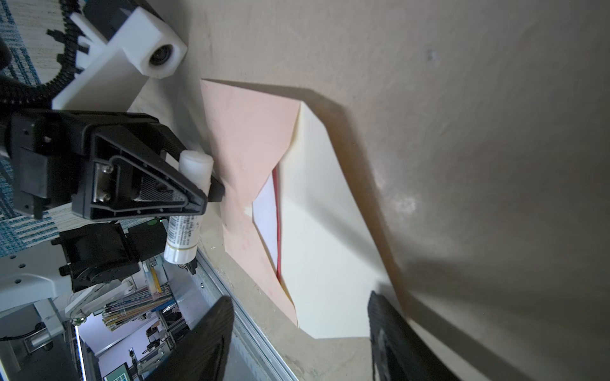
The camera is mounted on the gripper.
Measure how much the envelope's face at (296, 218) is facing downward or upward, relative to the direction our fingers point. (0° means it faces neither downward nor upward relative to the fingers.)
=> 2° downward
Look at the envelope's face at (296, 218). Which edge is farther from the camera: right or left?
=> the left edge
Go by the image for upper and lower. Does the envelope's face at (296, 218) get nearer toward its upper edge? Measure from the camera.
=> yes
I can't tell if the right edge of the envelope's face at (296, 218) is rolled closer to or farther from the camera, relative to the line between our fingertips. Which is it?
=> closer to the camera
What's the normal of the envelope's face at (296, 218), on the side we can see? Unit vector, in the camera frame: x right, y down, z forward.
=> x=-0.68, y=0.35, z=-0.65
